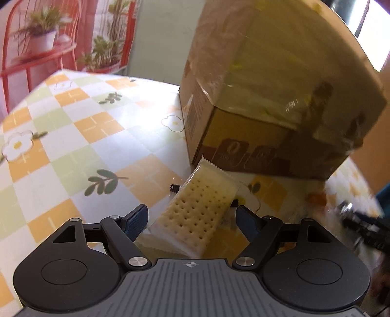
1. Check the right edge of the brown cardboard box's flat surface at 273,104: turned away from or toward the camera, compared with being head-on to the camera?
Away from the camera
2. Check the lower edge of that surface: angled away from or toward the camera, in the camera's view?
Away from the camera
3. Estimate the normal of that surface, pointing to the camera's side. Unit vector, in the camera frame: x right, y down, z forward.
[0.09, 0.72, -0.69]
